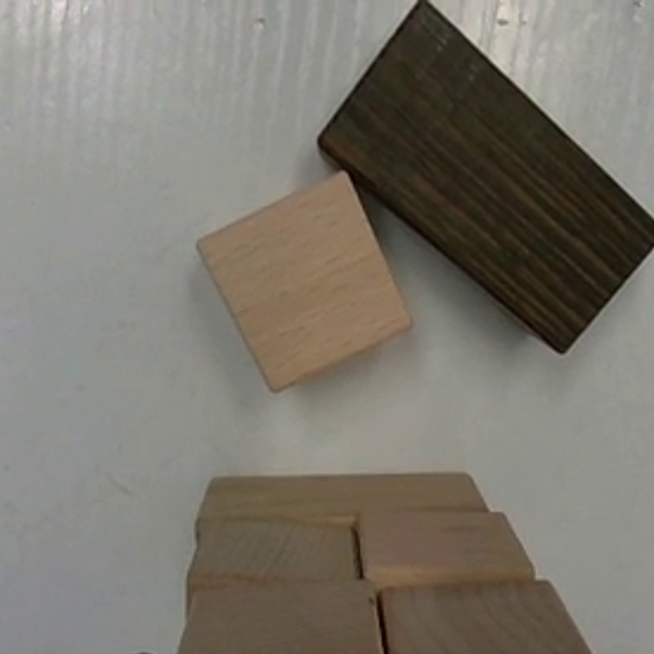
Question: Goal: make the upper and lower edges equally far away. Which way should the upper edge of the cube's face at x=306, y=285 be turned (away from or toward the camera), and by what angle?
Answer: turn it 5° away from the camera

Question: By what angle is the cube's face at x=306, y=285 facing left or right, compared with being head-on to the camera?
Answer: 0°

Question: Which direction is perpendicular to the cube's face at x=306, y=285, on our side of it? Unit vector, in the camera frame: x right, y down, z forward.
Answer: x=0.01, y=0.13, z=-0.99

